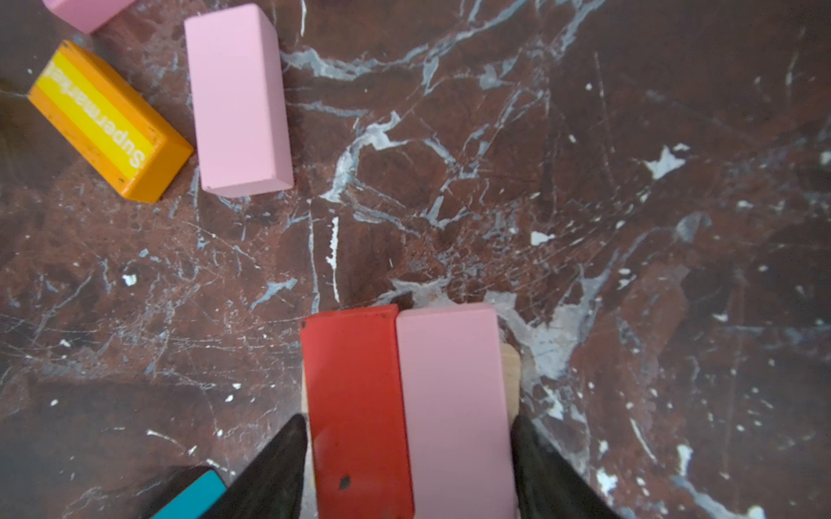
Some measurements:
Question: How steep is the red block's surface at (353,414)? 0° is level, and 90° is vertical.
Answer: 1 degree

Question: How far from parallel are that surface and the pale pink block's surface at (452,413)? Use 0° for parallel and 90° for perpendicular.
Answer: 1 degree

